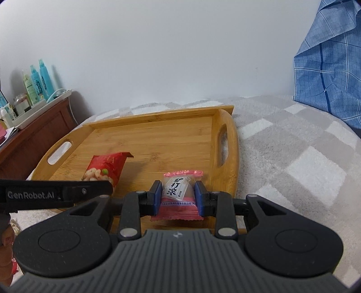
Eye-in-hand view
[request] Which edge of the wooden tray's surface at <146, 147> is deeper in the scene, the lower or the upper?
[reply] The upper edge.
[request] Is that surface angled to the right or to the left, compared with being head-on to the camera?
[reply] To the left.
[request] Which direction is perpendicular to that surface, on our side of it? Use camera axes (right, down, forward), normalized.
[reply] [-0.20, -0.80, -0.57]
